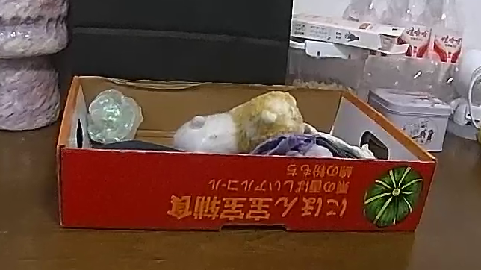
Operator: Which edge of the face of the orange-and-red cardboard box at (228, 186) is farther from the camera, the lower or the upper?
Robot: lower
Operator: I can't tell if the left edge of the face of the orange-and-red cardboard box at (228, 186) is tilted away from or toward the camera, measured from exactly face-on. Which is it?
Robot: toward
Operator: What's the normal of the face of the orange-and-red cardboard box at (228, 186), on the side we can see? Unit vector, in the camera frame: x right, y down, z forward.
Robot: x=0.21, y=0.39, z=-0.90
